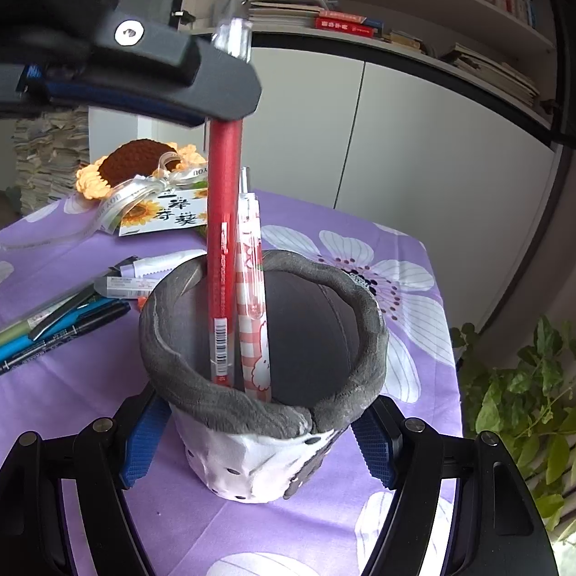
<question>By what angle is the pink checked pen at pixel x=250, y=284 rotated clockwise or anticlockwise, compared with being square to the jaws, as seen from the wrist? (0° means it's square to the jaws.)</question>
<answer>3 degrees anticlockwise</answer>
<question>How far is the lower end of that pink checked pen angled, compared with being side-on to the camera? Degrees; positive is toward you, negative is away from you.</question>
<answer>1</answer>
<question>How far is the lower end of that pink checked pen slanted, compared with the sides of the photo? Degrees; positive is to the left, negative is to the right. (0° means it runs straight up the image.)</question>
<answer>-2</answer>
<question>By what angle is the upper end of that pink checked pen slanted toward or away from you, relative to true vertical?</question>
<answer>37 degrees away</answer>
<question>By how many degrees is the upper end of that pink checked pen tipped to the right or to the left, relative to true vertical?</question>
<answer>12 degrees left</answer>
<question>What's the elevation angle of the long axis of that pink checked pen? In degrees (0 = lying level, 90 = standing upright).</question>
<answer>52 degrees</answer>
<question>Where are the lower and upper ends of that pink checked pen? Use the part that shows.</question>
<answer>x=255, y=401 and x=246, y=167</answer>
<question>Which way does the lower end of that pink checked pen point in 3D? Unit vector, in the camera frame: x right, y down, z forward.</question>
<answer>x=0.04, y=1.00, z=0.00</answer>
